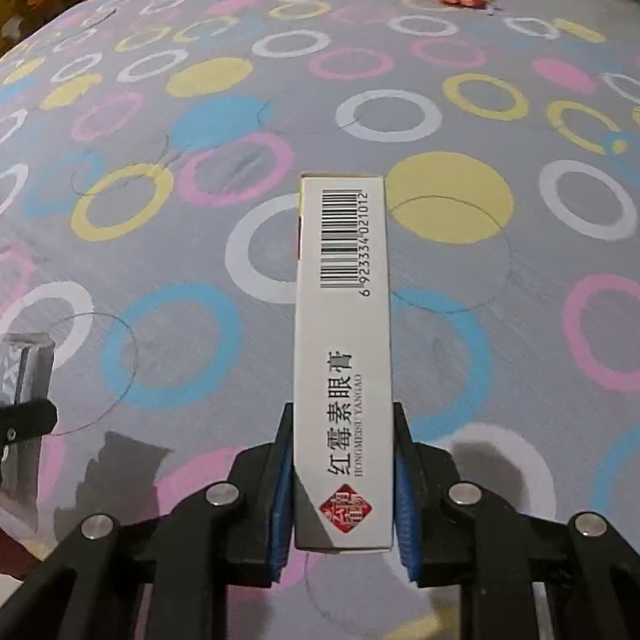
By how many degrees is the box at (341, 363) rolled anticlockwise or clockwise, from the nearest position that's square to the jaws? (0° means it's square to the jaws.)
anticlockwise by 1°
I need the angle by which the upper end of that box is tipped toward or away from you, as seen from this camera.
away by 11°
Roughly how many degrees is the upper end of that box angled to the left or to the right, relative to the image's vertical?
left by 1°
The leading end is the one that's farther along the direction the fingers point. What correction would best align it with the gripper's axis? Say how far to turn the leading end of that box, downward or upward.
turn it down by 60°
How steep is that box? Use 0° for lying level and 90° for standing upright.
14°
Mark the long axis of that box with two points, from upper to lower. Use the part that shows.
(338, 173) and (344, 551)
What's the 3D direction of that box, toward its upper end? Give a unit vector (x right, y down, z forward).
x=0.00, y=-0.97, z=0.25
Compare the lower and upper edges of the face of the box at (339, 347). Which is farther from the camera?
upper
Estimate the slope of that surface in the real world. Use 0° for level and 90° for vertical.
14°
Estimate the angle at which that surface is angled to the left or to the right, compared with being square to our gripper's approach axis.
left by 2°
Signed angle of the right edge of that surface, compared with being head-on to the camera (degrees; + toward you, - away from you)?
2
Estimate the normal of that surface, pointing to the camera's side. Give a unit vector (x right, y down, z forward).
x=-0.08, y=-0.25, z=-0.96
